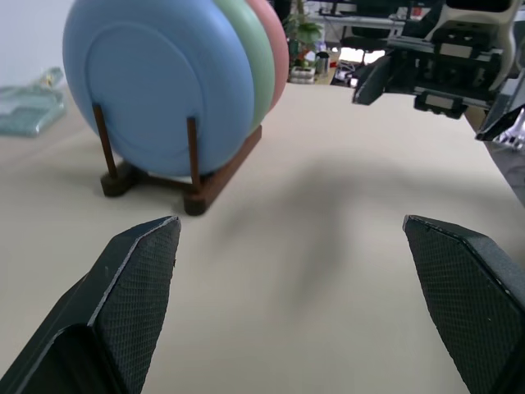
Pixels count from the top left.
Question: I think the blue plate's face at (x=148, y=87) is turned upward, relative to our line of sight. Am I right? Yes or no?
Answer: No.

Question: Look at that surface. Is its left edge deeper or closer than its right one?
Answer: Deeper.

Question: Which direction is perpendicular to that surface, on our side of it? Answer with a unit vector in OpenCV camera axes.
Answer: [-0.27, 0.59, -0.76]

